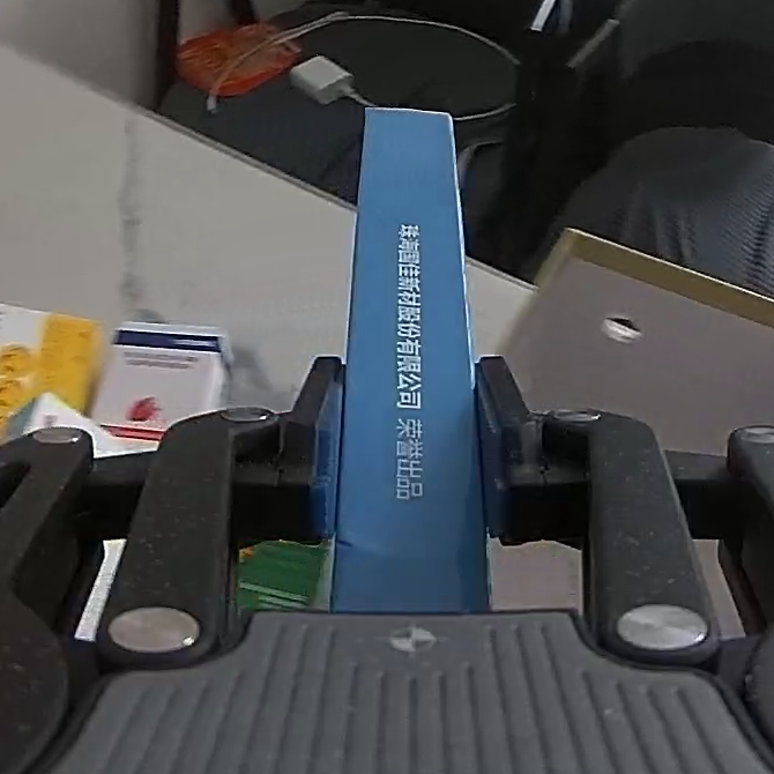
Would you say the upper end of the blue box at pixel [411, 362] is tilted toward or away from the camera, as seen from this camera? Away.
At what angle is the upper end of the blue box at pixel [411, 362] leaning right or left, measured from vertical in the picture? 0 deg.
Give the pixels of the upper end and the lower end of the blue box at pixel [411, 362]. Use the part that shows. [413, 108] and [409, 613]
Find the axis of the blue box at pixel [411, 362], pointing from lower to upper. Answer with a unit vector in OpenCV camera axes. x=0.02, y=-0.80, z=0.60
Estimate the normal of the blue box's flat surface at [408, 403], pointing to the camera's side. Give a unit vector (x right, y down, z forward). x=-0.02, y=-0.60, z=-0.80
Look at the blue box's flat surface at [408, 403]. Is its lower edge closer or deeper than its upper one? Closer.
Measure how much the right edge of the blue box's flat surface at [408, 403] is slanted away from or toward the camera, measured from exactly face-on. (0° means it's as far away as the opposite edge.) 0 deg.
